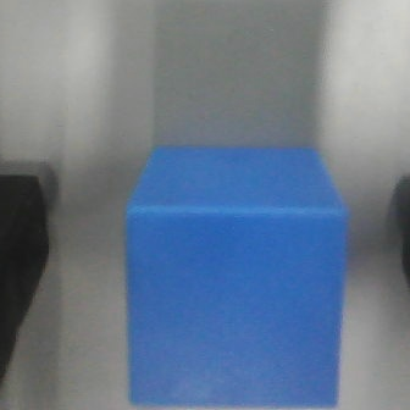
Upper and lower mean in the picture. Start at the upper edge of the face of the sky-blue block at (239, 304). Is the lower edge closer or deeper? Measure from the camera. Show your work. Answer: Normal (right, down, forward): [-0.02, 0.32, -0.95]
Result: Deeper
